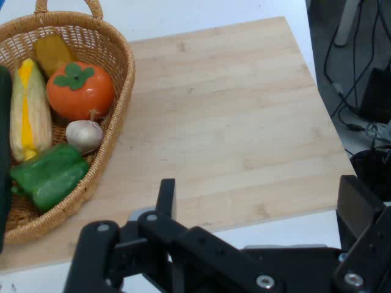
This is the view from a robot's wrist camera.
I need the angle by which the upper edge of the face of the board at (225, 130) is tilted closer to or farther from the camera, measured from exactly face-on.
36° farther
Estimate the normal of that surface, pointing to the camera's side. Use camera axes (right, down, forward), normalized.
(-0.04, -0.55, -0.83)
